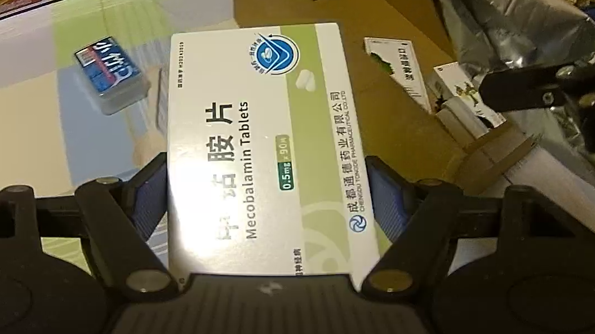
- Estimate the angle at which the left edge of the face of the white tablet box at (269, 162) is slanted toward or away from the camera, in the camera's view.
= 0 degrees.
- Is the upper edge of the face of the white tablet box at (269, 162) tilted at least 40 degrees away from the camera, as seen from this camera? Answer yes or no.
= No.
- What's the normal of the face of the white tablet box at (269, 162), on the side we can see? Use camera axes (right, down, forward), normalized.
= (0.06, -0.29, -0.95)
